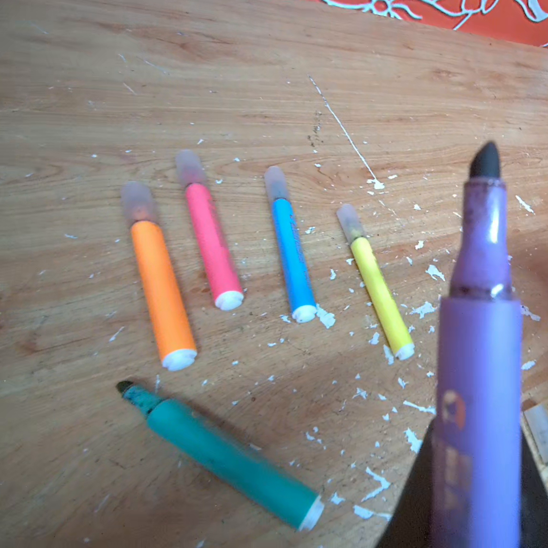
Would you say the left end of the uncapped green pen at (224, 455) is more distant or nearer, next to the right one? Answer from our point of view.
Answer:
more distant
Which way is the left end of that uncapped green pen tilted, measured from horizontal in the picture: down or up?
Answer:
up
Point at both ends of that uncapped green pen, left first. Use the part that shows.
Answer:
(117, 383) and (318, 519)
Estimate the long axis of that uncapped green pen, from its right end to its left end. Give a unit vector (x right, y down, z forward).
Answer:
(-0.73, -0.53, 0.43)
